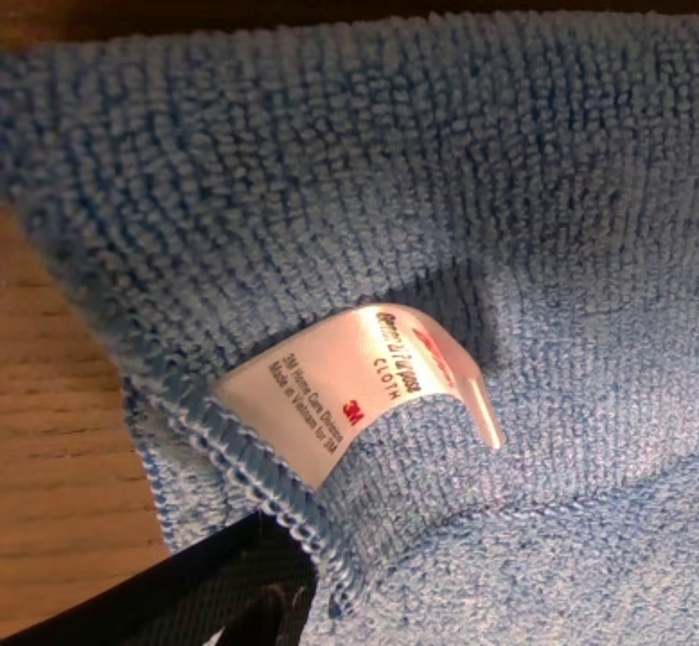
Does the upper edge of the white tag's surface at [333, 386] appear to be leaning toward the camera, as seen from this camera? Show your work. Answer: Normal (right, down, forward): x=0.07, y=0.47, z=-0.88
Result: yes
